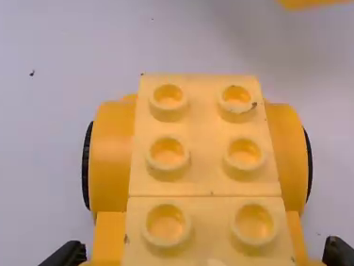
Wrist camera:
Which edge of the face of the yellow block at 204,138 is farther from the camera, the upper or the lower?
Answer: Upper
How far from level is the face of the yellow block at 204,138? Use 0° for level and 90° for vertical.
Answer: 1 degree
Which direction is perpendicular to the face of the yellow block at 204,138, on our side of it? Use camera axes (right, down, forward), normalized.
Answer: x=-0.01, y=-0.63, z=-0.78
